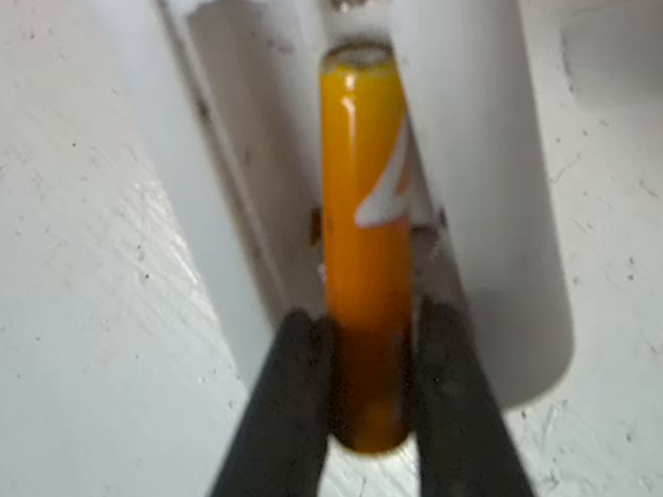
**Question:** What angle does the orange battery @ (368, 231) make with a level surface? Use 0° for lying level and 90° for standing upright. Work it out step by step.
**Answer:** Ends: upper (365, 44); lower (372, 452)
Axis, lower to upper (right, down, forward): x=-0.03, y=-0.88, z=-0.47
Up: x=-0.29, y=0.20, z=-0.94
Result: 16 deg

